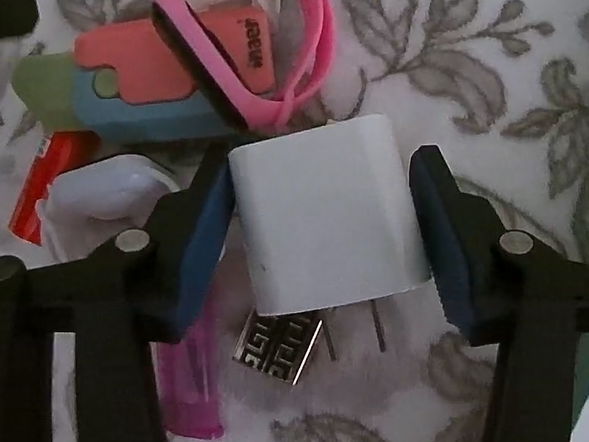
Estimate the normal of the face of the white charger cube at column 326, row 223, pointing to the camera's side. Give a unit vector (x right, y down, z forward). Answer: (-0.19, 0.02, -0.98)
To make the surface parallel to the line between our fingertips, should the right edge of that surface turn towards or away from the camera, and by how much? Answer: turn it 8 deg away from the camera
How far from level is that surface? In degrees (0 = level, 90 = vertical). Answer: 7 deg
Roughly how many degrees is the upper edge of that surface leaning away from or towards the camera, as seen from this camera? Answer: 2 deg towards the camera
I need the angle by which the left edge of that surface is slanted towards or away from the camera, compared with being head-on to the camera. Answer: 7 deg away from the camera
